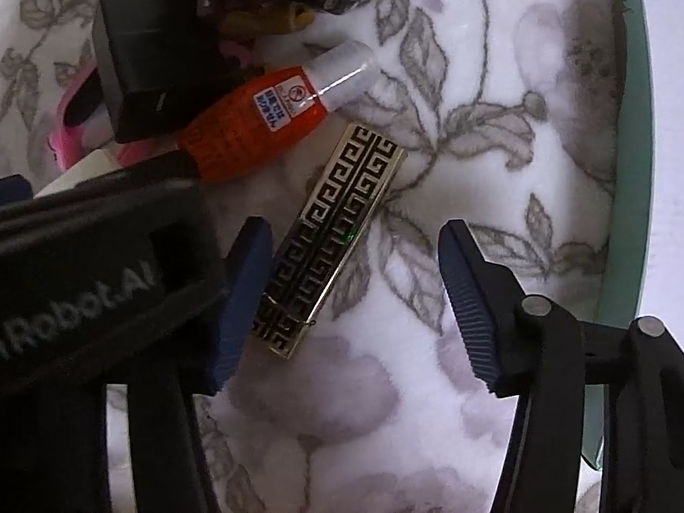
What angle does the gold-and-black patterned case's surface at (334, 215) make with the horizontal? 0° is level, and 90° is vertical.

1°

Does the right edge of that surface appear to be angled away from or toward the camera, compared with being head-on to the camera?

toward

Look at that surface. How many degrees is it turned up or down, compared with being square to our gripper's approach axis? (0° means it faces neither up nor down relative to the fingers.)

31° up

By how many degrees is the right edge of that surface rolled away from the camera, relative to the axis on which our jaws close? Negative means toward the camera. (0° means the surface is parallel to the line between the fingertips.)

-7

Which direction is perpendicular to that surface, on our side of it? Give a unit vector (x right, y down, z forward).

[-0.15, 0.05, -0.99]

